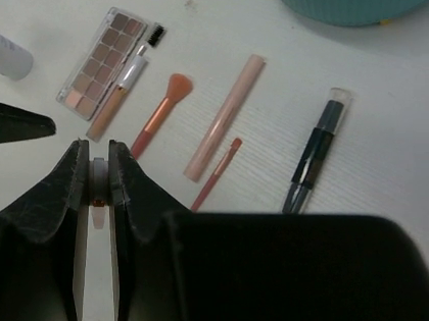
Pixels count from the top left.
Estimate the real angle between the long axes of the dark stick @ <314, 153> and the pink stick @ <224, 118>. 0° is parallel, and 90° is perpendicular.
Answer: 6°
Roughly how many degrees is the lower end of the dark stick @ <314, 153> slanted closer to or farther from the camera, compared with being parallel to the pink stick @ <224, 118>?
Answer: 0°
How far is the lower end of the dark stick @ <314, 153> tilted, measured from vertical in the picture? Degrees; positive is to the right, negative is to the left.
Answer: -23
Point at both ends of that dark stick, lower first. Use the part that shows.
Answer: <287, 215> and <342, 90>
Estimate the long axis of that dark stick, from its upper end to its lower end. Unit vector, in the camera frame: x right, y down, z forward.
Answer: [-0.42, 0.91, -0.04]
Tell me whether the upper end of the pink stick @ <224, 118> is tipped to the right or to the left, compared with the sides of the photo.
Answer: to the right
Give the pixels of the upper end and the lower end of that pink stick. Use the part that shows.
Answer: <260, 56> and <188, 178>
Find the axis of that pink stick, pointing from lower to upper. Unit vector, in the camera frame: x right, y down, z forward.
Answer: [0.51, -0.86, 0.01]
